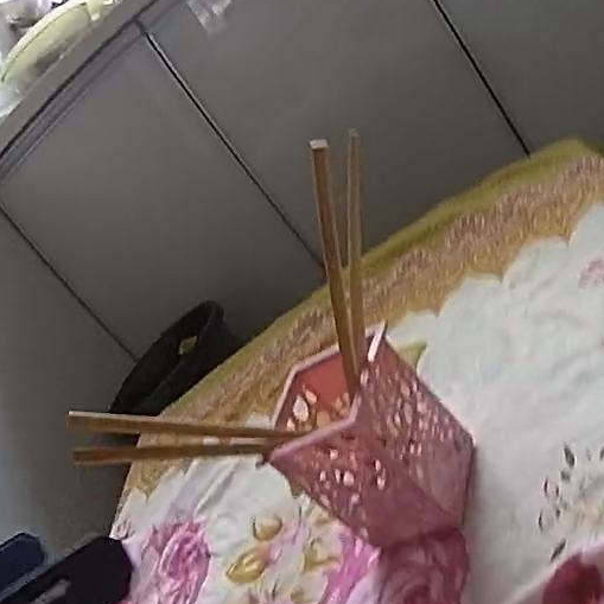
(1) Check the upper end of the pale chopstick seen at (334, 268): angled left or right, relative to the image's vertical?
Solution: left
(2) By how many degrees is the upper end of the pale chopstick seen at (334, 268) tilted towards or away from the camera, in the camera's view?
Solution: 21° towards
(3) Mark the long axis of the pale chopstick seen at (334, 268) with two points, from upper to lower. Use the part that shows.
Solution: (318, 139) and (356, 396)
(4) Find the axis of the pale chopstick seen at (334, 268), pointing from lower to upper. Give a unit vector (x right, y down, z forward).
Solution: (-0.18, -0.91, -0.38)
